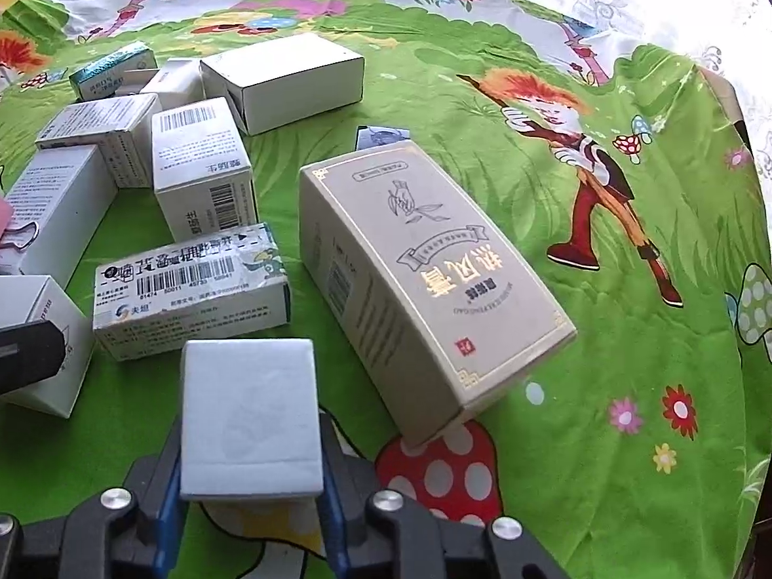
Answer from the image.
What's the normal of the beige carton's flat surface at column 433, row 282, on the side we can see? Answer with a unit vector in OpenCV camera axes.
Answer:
(0.16, -0.56, -0.82)
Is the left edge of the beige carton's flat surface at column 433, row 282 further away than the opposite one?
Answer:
no
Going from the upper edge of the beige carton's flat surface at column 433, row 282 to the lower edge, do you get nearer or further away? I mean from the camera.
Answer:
nearer
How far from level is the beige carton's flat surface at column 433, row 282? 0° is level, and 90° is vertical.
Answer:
1°
